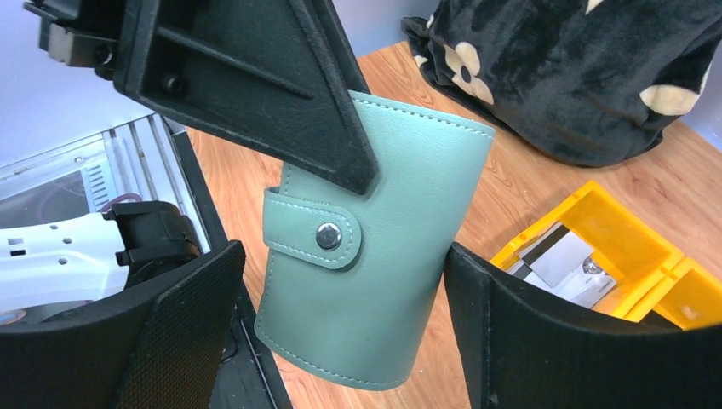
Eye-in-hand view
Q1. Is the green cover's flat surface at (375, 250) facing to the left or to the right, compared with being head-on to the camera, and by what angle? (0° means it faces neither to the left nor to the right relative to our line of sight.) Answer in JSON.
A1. {"direction": "left", "degrees": 1}

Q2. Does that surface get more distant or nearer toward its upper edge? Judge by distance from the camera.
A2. Nearer.

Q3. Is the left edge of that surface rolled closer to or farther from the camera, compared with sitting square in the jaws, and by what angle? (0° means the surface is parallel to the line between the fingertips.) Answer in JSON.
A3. {"direction": "farther", "degrees": 3}

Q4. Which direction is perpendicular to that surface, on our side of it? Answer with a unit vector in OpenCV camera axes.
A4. [-0.05, 0.20, -0.98]

